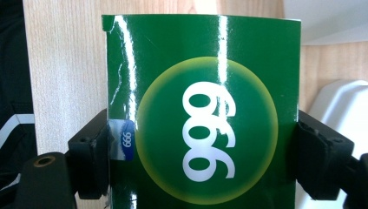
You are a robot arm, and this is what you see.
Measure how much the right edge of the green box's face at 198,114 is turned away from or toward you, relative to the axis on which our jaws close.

Away by 3°

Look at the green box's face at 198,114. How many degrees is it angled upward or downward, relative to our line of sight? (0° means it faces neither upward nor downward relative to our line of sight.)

Down by 9°

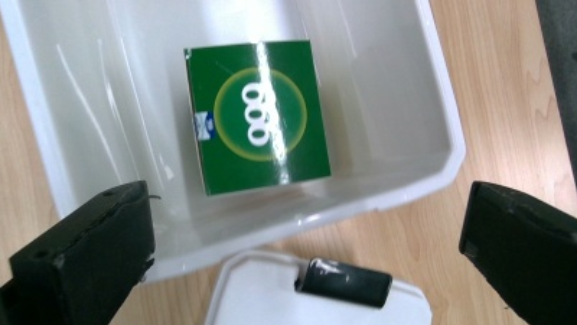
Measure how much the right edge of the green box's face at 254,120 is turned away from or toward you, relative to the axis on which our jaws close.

Away by 8°

